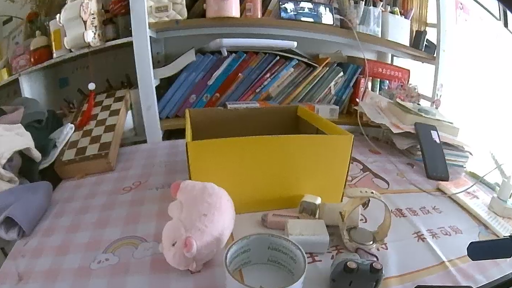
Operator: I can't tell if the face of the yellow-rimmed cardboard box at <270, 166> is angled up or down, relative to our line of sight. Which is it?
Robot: down
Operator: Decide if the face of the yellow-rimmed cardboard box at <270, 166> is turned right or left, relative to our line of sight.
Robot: right
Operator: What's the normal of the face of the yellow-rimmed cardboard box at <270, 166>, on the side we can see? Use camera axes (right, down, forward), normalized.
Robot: (0.23, 0.33, -0.91)
